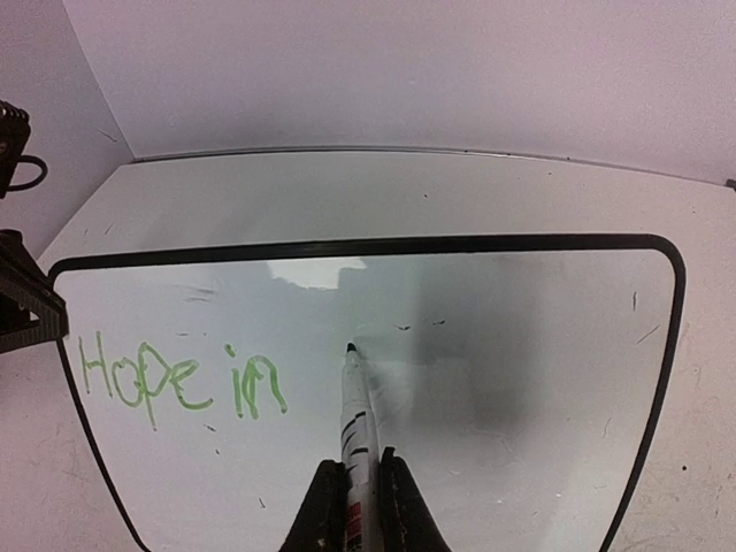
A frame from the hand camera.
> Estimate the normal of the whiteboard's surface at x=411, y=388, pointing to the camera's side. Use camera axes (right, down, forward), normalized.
(-0.09, 0.22, -0.97)
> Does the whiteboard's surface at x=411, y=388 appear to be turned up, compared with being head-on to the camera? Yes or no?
no
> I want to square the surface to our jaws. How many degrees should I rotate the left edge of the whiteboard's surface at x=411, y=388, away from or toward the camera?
turn it 6 degrees toward the camera
